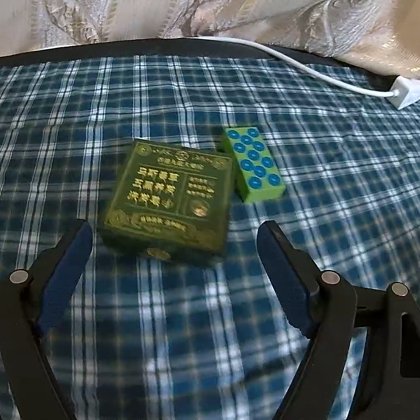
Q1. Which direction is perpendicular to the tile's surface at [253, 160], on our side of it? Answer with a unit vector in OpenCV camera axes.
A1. x=0.18, y=-0.48, z=-0.86

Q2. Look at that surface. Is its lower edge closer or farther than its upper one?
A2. Closer

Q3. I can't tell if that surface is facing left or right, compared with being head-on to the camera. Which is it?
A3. Right

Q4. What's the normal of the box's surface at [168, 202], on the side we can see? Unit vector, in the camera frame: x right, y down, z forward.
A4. x=0.13, y=-0.48, z=-0.87

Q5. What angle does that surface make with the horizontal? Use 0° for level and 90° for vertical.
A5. 3°

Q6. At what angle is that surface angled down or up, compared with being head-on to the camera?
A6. 30° up

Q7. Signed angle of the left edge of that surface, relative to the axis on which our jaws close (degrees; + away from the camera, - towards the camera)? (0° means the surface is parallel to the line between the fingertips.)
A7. 0

